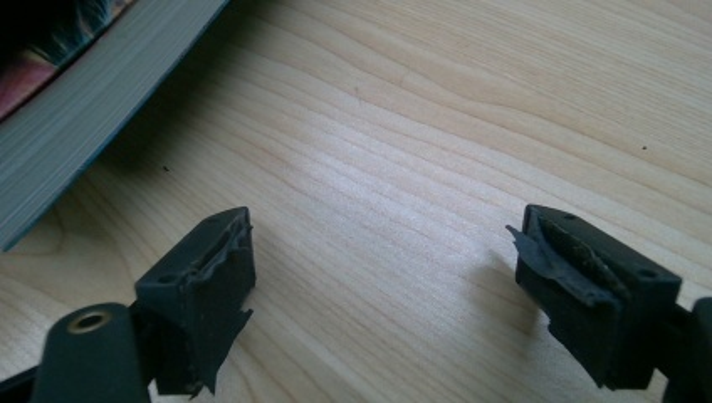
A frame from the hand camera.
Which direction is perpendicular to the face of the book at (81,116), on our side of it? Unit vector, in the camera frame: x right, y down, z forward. x=0.94, y=0.28, z=-0.20
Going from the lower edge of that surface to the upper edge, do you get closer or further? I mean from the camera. closer
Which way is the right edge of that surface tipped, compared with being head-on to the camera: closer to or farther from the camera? farther
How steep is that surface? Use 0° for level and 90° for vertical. 87°
